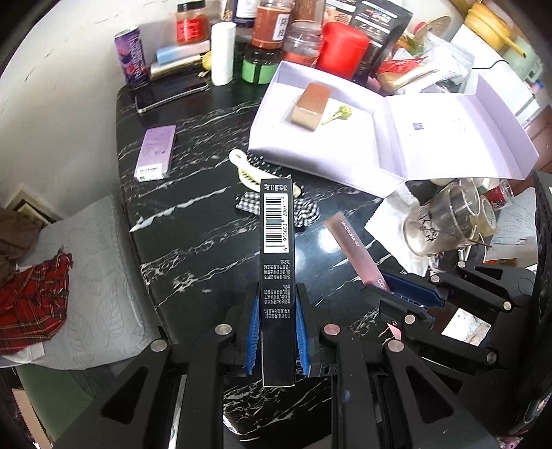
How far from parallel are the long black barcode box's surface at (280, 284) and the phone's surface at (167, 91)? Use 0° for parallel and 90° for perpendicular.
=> 12°.
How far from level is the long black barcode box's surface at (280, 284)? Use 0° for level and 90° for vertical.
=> 11°.
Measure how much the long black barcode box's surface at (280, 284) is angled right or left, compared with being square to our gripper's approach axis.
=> 0°.
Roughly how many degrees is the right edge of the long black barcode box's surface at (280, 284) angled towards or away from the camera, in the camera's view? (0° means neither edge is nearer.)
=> 3° away.
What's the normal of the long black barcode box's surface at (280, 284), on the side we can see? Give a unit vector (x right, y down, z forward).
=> x=0.03, y=-0.22, z=-0.98
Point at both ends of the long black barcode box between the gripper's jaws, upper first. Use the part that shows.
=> (276, 178) and (279, 386)
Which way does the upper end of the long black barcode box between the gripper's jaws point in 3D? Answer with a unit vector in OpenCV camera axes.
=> x=-0.01, y=-0.98, z=0.21
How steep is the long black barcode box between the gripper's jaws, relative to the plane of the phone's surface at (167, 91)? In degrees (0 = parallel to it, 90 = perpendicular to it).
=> 9°.
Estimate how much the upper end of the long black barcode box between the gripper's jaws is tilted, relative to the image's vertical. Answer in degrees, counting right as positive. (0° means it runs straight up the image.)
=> -1
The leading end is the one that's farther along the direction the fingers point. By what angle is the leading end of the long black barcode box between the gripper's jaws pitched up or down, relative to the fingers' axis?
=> 65° up.
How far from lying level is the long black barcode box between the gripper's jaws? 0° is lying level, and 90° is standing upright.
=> 8°.
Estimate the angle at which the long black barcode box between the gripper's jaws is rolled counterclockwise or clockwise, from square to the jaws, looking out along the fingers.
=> 1° counterclockwise.
